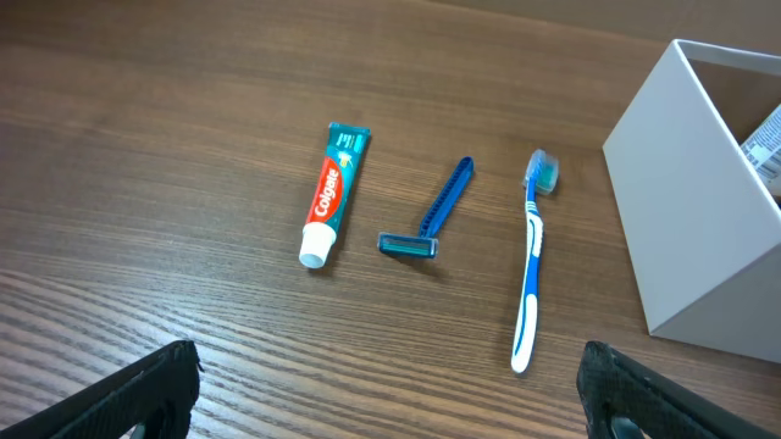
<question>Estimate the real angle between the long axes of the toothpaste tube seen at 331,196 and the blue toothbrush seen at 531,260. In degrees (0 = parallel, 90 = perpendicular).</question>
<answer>11 degrees</answer>
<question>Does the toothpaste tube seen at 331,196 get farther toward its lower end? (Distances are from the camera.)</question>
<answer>No</answer>
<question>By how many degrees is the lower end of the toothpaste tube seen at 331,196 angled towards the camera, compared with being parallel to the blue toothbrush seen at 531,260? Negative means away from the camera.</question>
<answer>5</answer>
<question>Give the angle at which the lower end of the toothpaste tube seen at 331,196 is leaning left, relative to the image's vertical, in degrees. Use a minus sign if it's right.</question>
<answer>17</answer>
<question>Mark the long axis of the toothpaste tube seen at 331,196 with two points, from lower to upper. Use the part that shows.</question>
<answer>310,268 and 353,123</answer>
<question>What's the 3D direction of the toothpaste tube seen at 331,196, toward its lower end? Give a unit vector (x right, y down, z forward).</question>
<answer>x=-0.11, y=0.73, z=-0.68</answer>
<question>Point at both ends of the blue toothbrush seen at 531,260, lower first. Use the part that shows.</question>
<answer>522,374 and 539,150</answer>
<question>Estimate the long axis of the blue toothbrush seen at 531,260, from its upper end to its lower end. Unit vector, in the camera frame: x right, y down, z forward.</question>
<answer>x=-0.29, y=0.71, z=-0.64</answer>
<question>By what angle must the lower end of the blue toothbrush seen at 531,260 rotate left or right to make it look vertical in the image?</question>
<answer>Turn it 4 degrees right</answer>
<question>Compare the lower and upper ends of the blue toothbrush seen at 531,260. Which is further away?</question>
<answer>Upper</answer>
